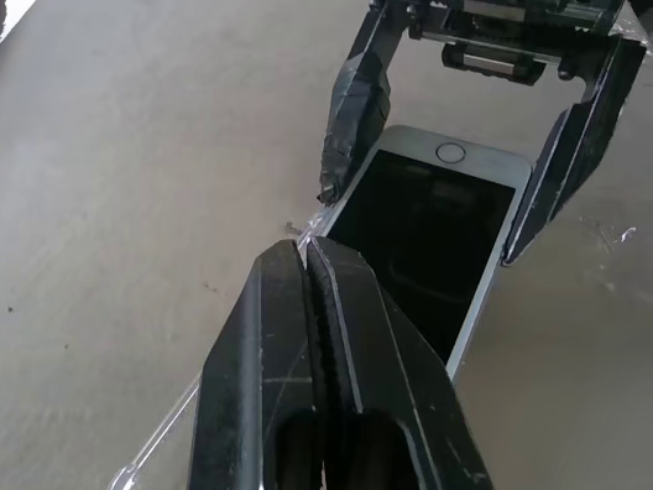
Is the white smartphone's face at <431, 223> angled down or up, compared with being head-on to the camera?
up
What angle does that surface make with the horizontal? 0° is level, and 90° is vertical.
9°
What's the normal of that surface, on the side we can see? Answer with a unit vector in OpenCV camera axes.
x=-0.04, y=-0.52, z=-0.85
